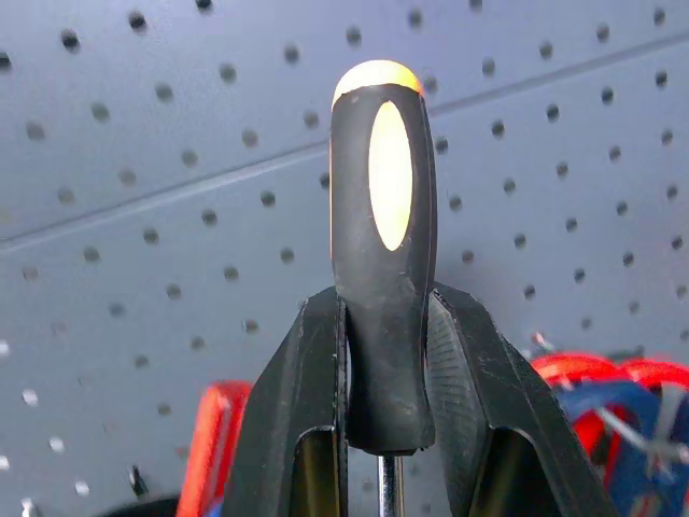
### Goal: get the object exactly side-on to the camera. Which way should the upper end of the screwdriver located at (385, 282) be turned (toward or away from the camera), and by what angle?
turn it toward the camera by 2°

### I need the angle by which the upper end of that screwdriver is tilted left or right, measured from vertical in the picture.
left by 1°

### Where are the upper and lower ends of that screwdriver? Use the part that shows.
(379, 60) and (390, 516)

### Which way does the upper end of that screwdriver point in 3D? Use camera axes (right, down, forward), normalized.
(-0.02, -1.00, 0.09)

